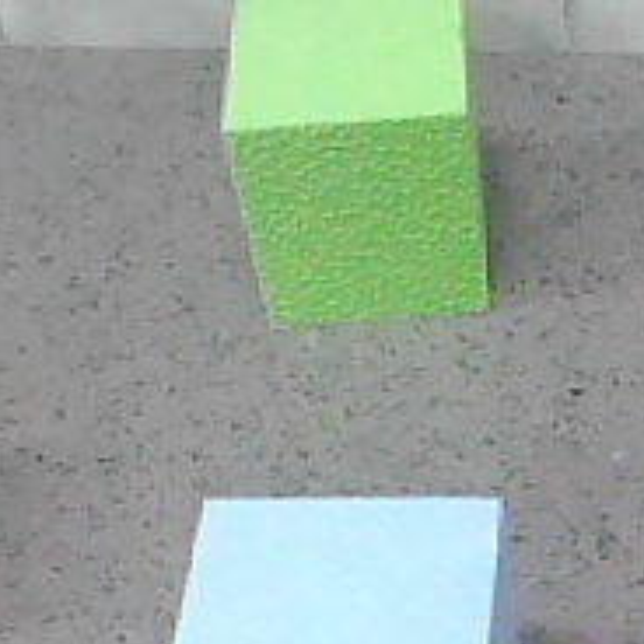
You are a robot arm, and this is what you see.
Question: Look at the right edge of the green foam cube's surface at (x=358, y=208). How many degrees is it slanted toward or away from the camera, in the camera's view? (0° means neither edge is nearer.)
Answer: 1° toward.

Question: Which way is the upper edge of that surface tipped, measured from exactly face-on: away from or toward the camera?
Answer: Toward.

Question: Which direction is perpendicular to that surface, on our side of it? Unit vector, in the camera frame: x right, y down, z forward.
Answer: (-0.03, 0.63, -0.78)

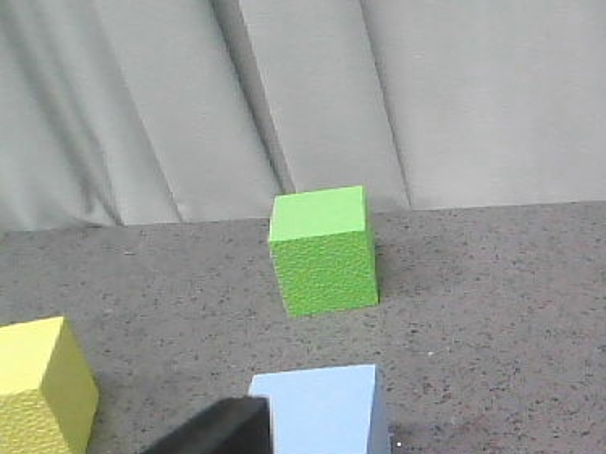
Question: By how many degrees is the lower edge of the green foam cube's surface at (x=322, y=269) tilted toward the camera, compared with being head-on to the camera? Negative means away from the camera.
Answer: -34

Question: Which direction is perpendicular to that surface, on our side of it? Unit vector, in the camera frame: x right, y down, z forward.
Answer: (-0.04, 0.52, -0.86)

